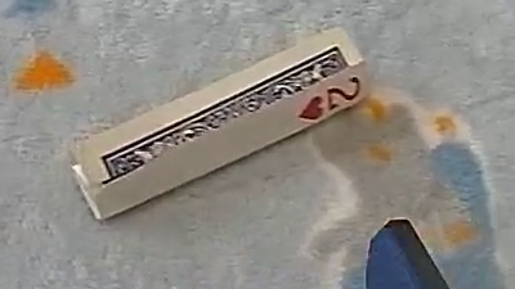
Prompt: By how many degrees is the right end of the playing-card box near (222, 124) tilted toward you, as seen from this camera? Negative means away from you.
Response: -23

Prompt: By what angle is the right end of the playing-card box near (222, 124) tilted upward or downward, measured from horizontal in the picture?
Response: Up by 24°

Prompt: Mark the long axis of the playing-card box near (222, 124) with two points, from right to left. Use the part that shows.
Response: (363, 60) and (79, 187)

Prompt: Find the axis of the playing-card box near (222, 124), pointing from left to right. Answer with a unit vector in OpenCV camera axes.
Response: (0.83, -0.39, 0.41)

